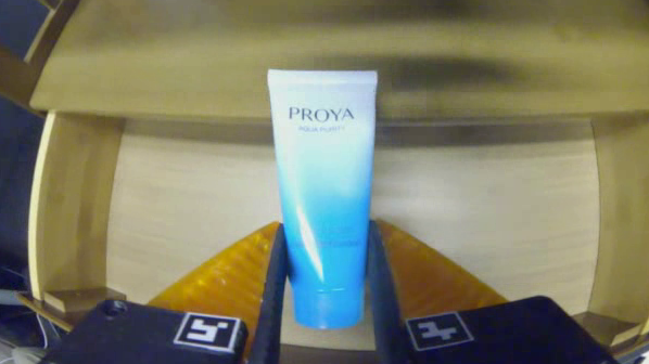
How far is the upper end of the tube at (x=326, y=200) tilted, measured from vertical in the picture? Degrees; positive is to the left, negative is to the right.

0

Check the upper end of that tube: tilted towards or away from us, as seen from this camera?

towards us

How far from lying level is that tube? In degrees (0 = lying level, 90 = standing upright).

29°

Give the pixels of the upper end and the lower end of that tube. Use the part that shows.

(x=326, y=69) and (x=327, y=328)

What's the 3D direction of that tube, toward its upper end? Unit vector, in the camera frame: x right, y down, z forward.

(0.00, -0.93, -0.35)

